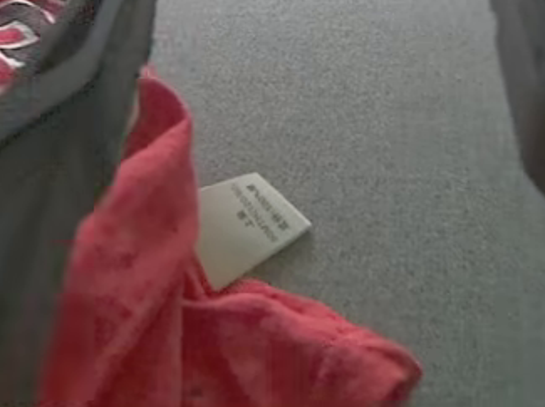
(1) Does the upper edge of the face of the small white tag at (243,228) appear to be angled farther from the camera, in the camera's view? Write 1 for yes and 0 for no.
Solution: 1
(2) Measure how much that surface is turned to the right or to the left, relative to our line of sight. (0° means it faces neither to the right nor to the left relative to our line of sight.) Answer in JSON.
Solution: {"direction": "left", "degrees": 7}
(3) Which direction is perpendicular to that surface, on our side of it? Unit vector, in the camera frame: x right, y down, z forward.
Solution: x=-0.08, y=-0.66, z=-0.74
